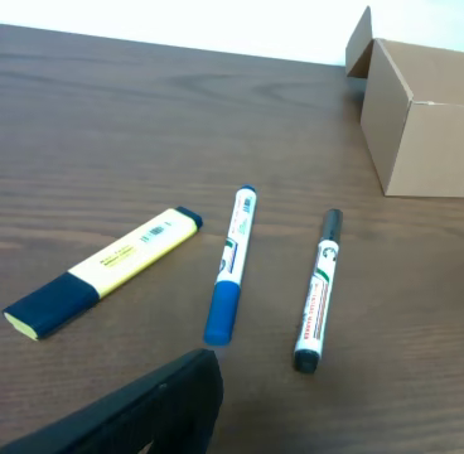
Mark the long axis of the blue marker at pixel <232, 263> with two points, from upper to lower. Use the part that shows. <248, 185> and <216, 345>
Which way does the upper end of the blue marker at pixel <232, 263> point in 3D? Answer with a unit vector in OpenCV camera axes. x=0.15, y=-0.71, z=0.69
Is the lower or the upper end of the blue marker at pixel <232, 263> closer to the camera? the lower end
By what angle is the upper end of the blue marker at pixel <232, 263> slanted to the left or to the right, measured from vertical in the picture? 11 deg to the right
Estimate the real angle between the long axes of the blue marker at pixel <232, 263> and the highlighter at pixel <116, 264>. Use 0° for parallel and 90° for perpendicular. 32 deg
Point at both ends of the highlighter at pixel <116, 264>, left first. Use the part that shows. <16, 329> and <195, 212>
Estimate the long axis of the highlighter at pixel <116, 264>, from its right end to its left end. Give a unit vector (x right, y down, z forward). x=-0.65, y=0.53, z=-0.54
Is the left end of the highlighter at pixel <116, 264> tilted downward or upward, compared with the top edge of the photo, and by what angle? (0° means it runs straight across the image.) 33 deg downward
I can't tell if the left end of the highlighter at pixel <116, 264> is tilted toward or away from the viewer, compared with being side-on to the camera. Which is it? toward the viewer
